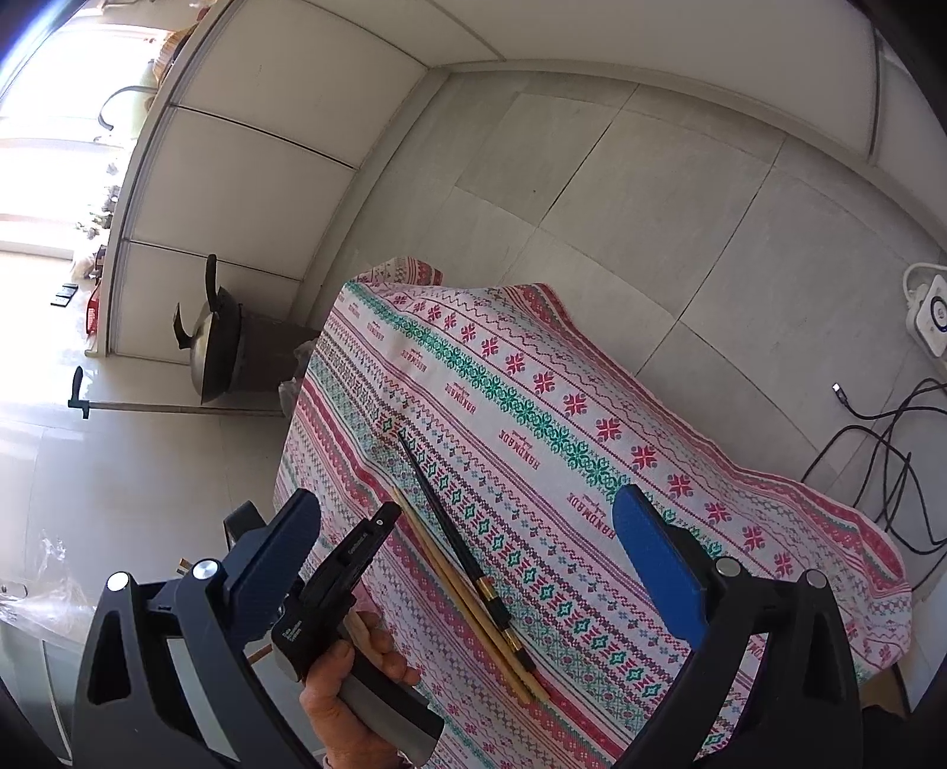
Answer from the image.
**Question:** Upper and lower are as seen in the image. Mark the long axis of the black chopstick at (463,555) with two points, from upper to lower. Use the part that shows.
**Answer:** (399,432) and (534,671)

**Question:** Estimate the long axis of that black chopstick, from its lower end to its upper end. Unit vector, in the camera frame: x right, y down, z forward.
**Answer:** [-0.48, -0.68, 0.56]

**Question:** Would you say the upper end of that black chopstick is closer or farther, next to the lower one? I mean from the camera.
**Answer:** Farther

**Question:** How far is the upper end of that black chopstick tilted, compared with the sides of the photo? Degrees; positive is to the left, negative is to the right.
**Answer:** 30

